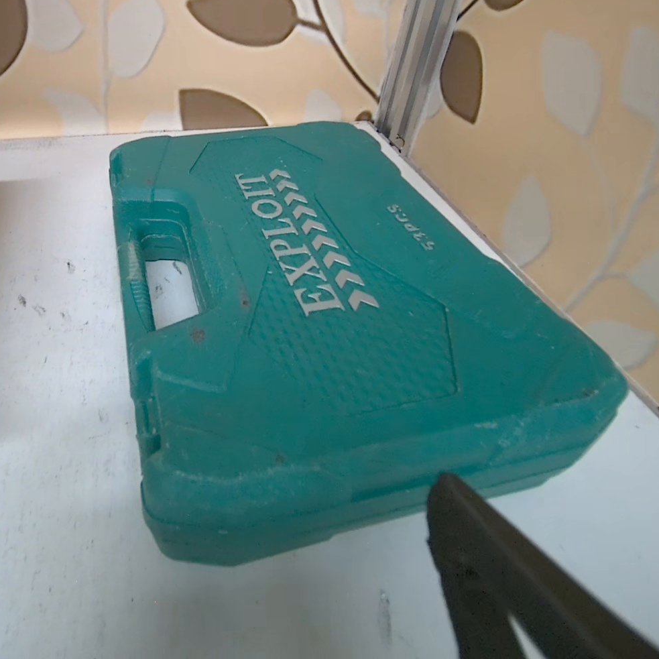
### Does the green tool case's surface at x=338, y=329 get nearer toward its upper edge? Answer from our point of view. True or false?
false

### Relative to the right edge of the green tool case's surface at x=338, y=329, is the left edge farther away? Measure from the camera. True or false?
false

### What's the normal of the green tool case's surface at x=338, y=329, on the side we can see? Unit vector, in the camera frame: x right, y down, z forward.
[0.20, -0.66, -0.72]

